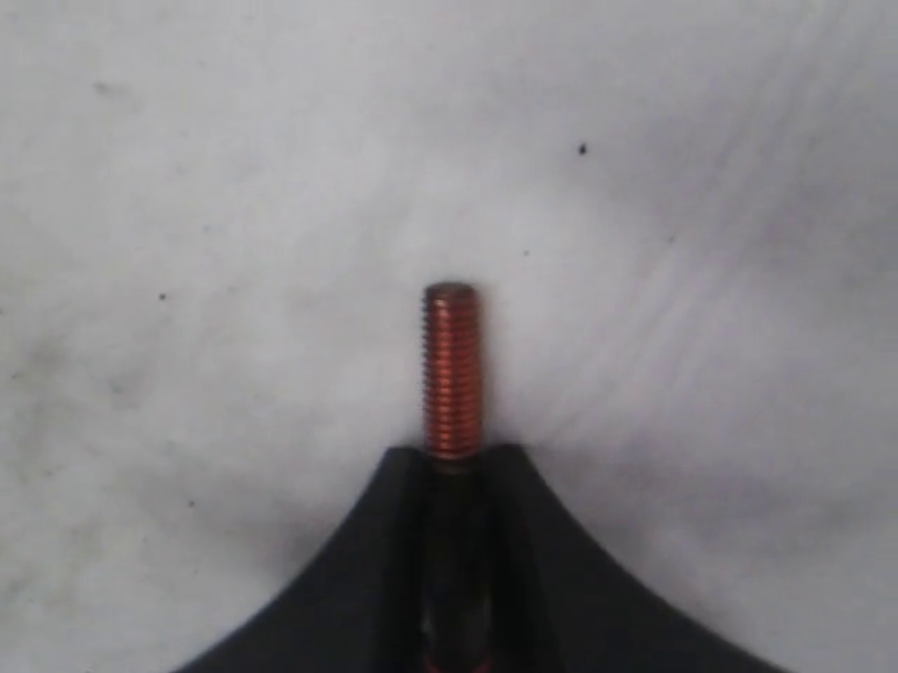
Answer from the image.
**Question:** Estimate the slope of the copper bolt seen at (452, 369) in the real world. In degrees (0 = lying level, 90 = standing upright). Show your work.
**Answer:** Ends: upper (447, 282); lower (456, 459)
Axis, lower to upper (right, down, forward): x=-0.05, y=-0.98, z=-0.19
Up: x=-0.07, y=0.28, z=-0.96
Result: 6°

